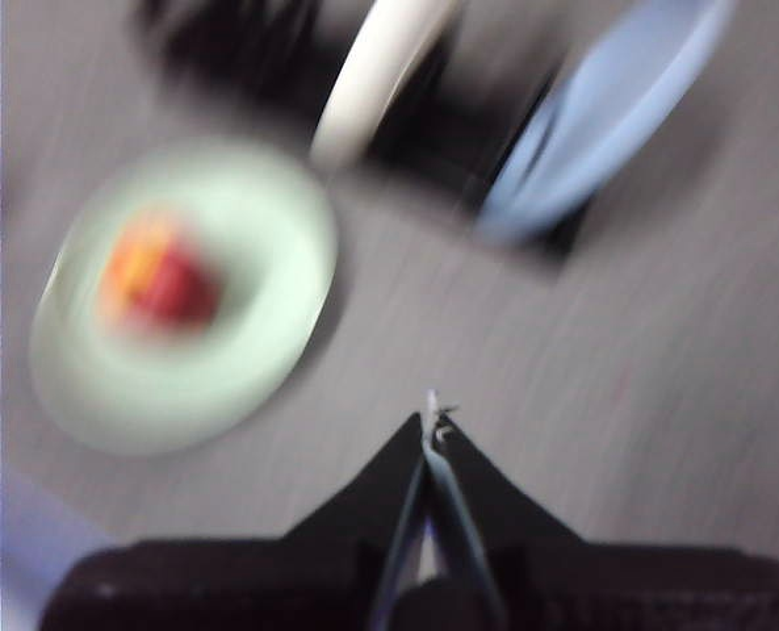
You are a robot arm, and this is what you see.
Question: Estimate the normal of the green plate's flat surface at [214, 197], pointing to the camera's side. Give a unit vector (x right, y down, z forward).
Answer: x=-0.06, y=-0.48, z=-0.88

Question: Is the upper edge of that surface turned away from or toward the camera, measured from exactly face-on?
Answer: away from the camera

